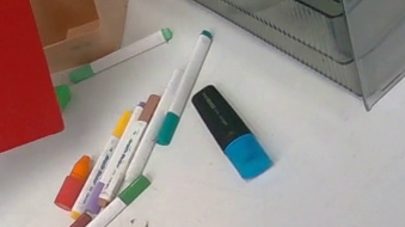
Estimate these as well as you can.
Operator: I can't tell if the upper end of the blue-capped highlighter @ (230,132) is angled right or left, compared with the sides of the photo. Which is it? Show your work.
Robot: Ends: upper (200,90); lower (260,174)
Result: Left
